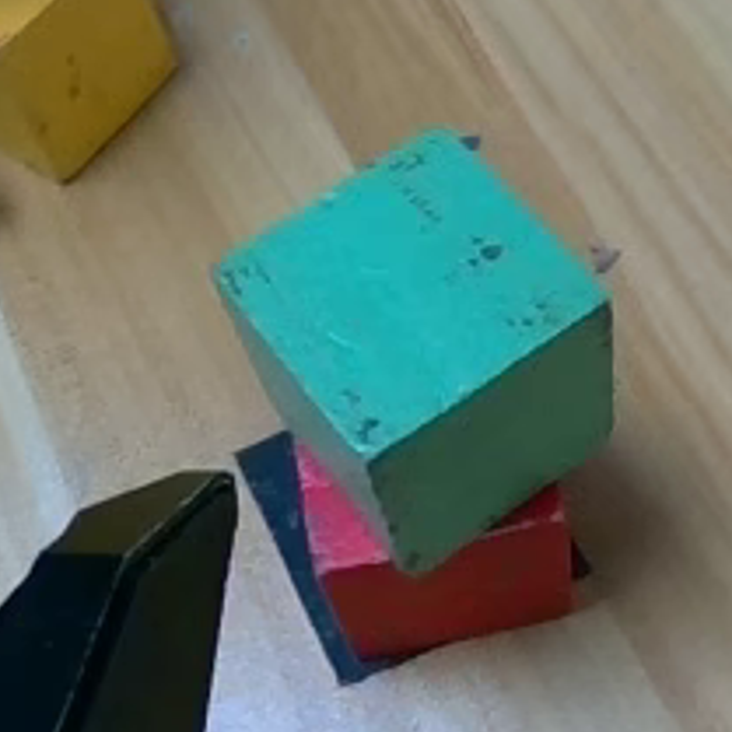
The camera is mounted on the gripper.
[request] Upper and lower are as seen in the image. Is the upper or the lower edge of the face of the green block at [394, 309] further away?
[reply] Upper.
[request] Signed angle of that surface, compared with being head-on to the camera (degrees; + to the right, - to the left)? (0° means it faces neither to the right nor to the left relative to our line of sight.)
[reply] -12
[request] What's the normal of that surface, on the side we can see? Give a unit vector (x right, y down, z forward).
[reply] [-0.19, -0.55, -0.81]
